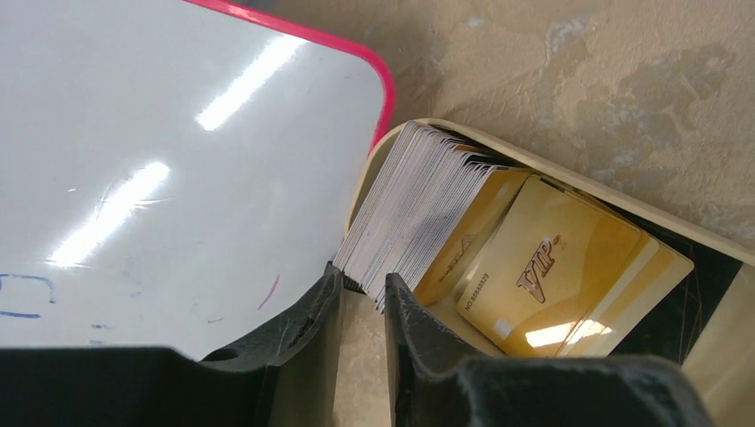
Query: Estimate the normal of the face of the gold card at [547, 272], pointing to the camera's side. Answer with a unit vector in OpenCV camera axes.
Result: [-0.65, 0.08, -0.75]
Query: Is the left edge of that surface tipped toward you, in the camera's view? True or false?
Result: false
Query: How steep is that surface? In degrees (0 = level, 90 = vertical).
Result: 6°
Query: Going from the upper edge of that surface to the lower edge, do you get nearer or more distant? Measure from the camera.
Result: more distant
